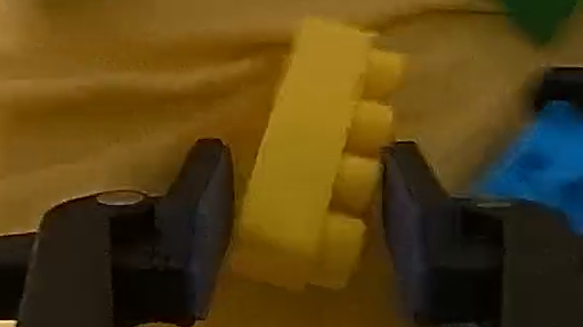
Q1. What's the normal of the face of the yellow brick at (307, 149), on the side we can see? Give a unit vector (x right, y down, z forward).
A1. [0.02, -0.45, -0.89]

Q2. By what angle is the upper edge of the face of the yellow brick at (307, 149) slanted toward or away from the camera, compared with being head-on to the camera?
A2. Away by 28°

